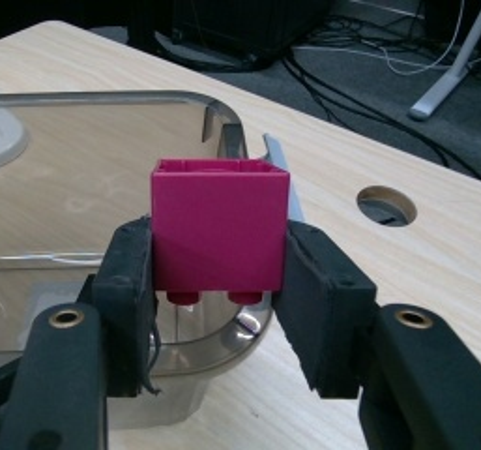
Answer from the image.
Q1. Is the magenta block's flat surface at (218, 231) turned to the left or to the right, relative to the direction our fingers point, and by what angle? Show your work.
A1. Normal (right, down, forward): [0.14, 0.21, -0.97]
Fingers: [-0.14, -0.30, 0.94]
Result: 0 degrees.

